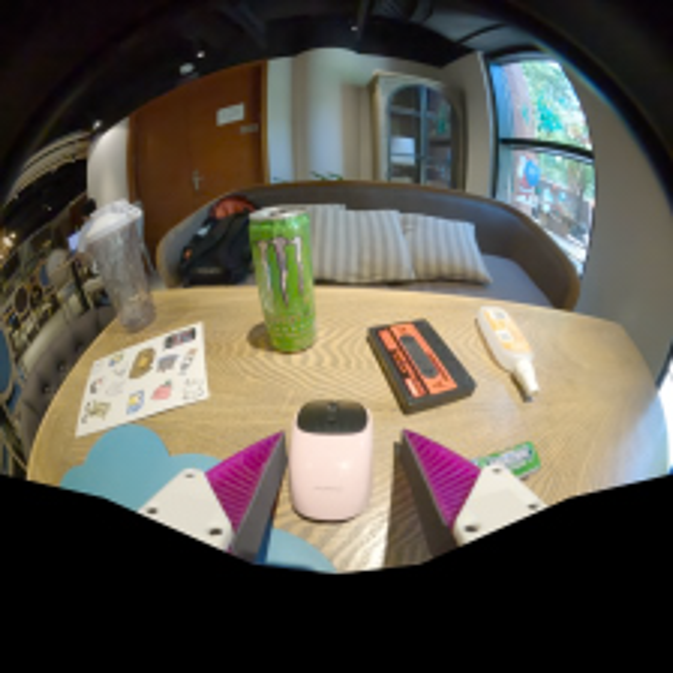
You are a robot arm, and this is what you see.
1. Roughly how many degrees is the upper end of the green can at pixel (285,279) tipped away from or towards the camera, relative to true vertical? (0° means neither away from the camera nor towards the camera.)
1° away
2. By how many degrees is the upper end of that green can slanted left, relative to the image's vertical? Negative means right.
7
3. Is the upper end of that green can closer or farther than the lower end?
closer
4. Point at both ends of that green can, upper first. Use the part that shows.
(278,207) and (295,351)
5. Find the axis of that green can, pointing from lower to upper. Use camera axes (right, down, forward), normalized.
(-0.02, -0.81, -0.59)
